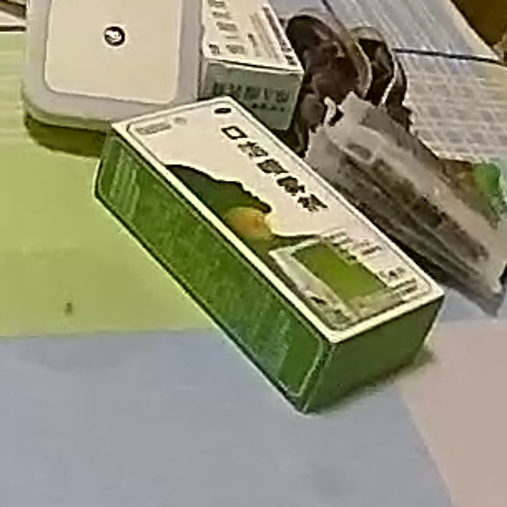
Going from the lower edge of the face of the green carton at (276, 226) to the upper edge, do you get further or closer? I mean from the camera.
Further.

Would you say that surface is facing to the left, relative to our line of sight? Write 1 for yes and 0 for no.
0

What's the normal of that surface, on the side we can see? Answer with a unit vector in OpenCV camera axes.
x=0.28, y=-0.73, z=-0.62

